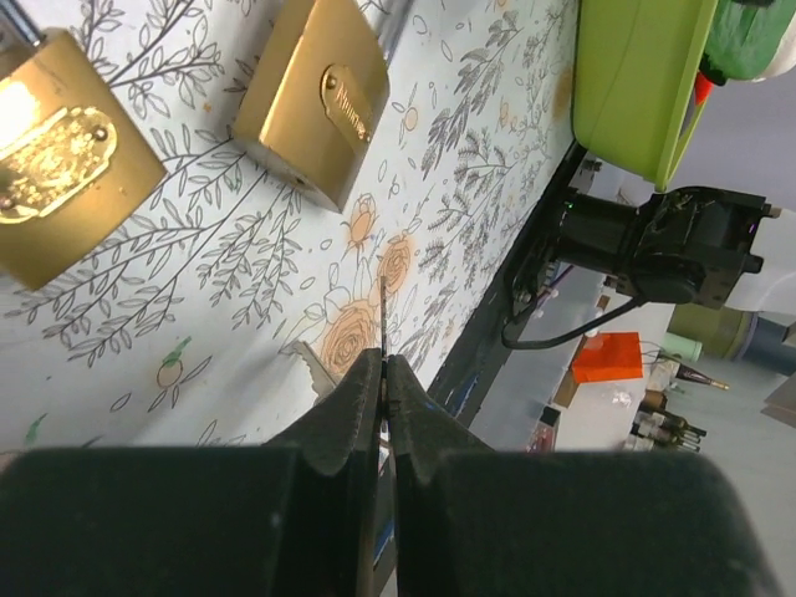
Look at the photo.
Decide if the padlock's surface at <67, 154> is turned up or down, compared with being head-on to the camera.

Down.

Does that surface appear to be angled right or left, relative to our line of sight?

Right.

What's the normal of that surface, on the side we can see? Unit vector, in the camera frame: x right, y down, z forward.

[0.82, 0.33, -0.46]

